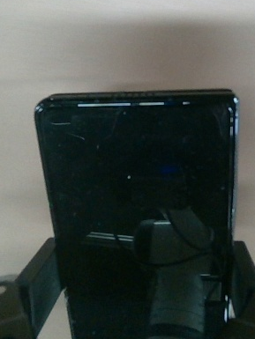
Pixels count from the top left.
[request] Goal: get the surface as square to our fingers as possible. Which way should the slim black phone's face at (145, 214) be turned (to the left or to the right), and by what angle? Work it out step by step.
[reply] Normal (right, down, forward): (-0.18, 0.39, -0.91)
Fingers: (0.12, -0.23, 0.97)
Result: turn it 4 degrees right
